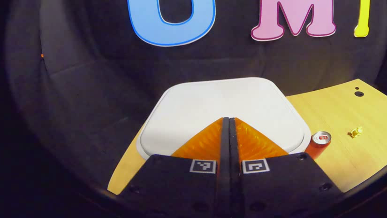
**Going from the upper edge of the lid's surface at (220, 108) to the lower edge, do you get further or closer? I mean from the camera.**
closer

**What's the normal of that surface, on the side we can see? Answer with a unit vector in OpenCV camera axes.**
[-0.15, -0.78, -0.61]

